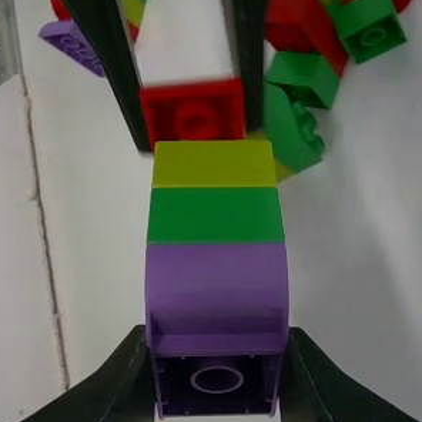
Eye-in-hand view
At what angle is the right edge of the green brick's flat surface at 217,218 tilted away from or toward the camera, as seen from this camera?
Toward by 2°

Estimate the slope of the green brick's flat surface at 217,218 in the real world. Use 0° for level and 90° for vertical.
38°

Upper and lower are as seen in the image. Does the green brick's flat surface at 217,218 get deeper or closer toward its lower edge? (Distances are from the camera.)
Closer

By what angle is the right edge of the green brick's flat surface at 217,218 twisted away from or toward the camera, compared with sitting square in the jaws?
Toward by 1°

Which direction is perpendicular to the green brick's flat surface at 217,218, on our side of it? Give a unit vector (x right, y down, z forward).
x=-0.04, y=-0.70, z=-0.71

